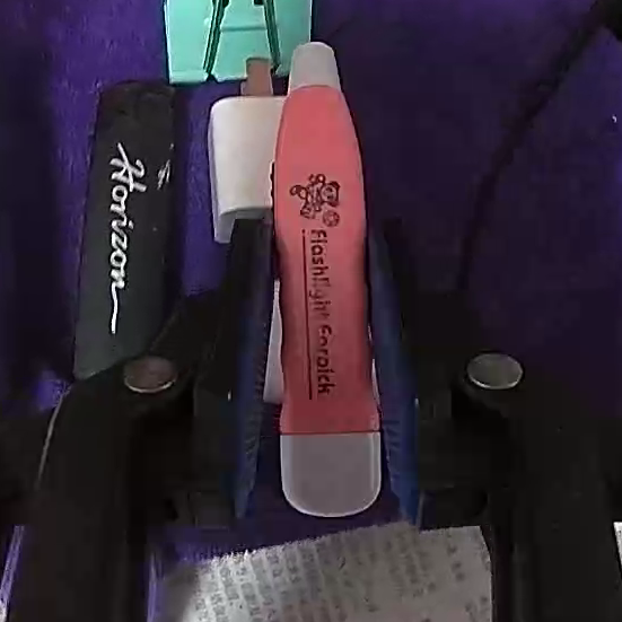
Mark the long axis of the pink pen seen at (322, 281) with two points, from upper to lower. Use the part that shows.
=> (312, 43) and (333, 516)
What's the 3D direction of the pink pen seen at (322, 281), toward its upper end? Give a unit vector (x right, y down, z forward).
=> (-0.04, -0.99, 0.11)
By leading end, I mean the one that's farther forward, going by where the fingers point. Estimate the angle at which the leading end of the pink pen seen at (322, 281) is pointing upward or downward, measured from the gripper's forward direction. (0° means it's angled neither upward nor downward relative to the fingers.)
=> upward by 48 degrees
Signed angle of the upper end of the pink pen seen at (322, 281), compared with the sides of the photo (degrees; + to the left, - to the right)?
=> 3
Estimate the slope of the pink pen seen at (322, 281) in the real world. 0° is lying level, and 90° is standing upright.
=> 4 degrees
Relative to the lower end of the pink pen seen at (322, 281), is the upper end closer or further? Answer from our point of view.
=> further
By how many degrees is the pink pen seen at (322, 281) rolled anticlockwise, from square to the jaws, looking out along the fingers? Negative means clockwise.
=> 3
